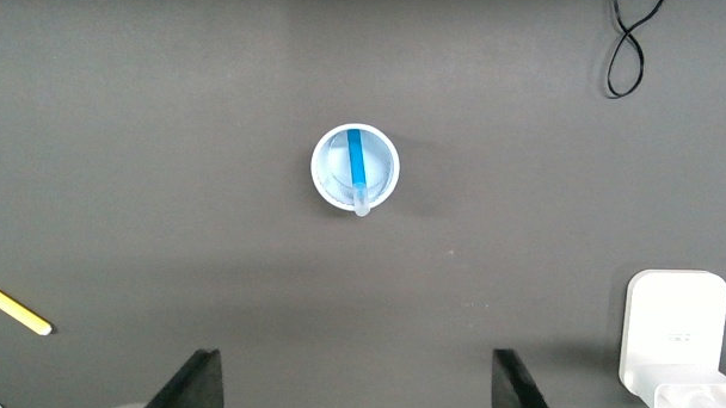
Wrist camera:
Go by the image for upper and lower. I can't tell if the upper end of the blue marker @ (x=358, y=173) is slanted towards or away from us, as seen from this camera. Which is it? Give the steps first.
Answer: Ends: upper (x=353, y=129); lower (x=362, y=216)
Axis, lower to upper (right, down, forward): x=-0.09, y=-0.81, z=0.58
Result: away
